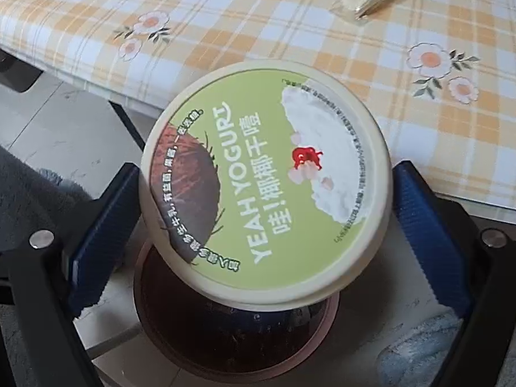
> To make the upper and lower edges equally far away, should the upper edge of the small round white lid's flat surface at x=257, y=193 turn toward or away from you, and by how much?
turn it 11 degrees toward me
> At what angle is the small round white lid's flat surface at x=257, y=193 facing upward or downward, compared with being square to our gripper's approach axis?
45 degrees up
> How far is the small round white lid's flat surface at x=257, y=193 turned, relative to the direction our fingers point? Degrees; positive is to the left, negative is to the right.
11
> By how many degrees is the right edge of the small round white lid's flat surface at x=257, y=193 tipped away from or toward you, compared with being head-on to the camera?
10 degrees toward
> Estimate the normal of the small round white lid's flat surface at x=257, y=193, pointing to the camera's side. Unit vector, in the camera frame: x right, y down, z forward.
[-0.16, -0.19, -0.97]
